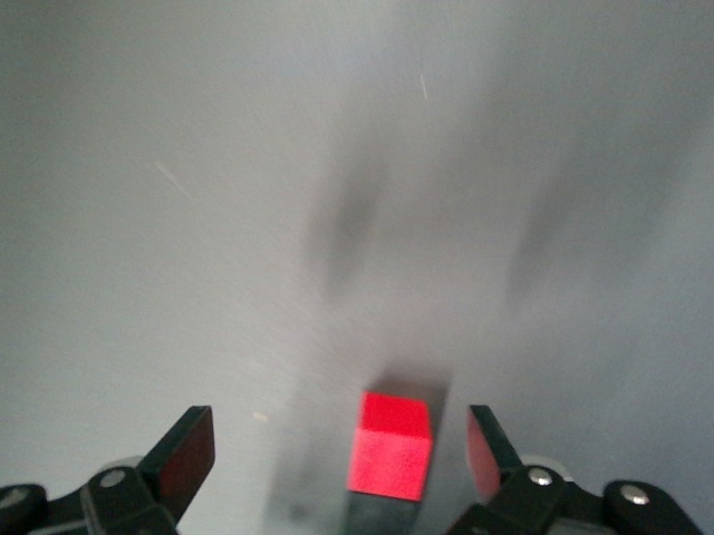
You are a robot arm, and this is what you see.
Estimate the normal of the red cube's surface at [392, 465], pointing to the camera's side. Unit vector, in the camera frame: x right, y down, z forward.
[-0.09, 0.19, -0.98]
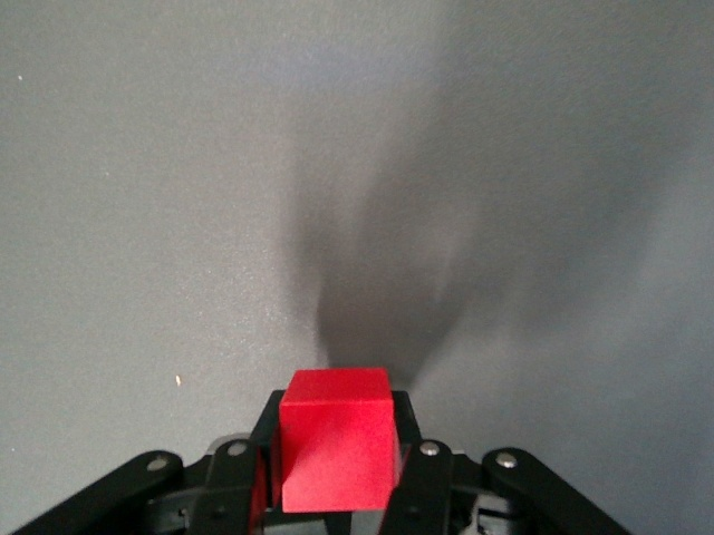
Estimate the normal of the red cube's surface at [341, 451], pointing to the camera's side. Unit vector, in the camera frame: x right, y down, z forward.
[0.03, 0.05, -1.00]
